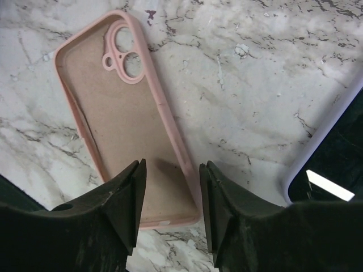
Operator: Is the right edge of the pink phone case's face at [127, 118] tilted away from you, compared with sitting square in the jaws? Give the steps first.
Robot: Normal (right, down, forward): [-0.36, 0.24, -0.90]
Line between the fingertips: [1.00, -0.02, -0.02]
Result: No
